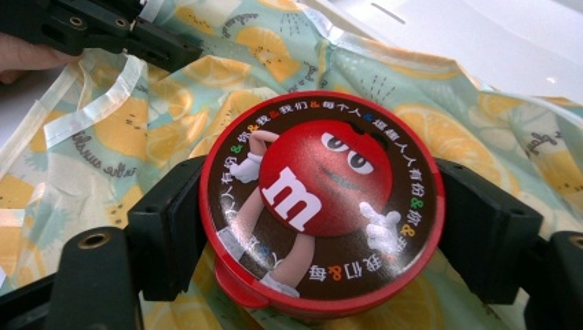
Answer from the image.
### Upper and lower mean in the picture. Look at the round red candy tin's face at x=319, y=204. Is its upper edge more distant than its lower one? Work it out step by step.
Normal (right, down, forward): x=-0.01, y=-0.48, z=-0.88
Result: yes

